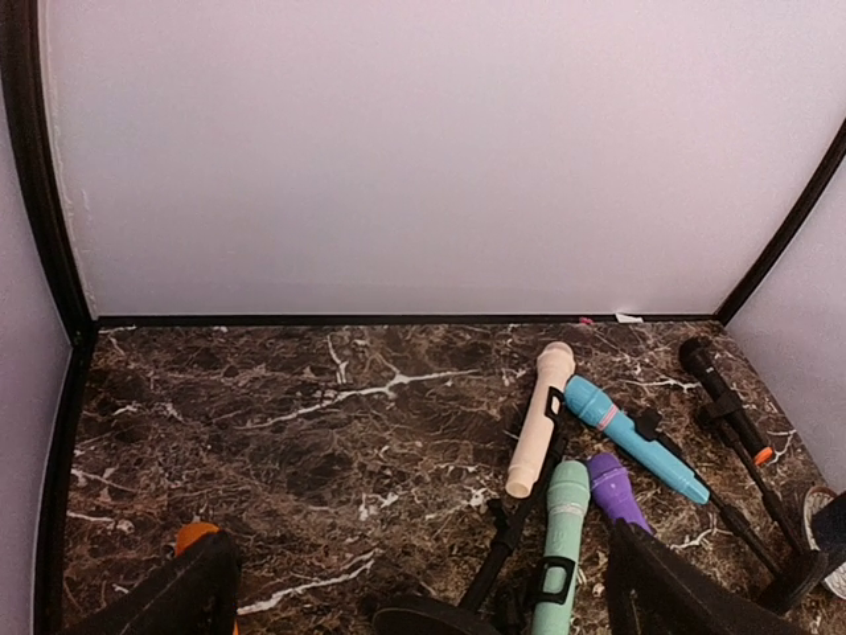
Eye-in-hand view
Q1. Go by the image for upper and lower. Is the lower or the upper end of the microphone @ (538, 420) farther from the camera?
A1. Upper

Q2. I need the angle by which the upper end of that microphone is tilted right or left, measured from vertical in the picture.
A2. Right by 16 deg

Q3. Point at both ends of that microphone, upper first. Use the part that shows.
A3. (558, 341) and (514, 497)

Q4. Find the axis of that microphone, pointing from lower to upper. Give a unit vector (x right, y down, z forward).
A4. (0.38, -0.54, 0.76)

